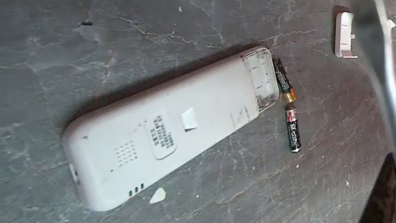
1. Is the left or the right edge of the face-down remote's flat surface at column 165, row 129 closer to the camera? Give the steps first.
Normal (right, down, forward): (0.49, 0.11, -0.86)
Result: left
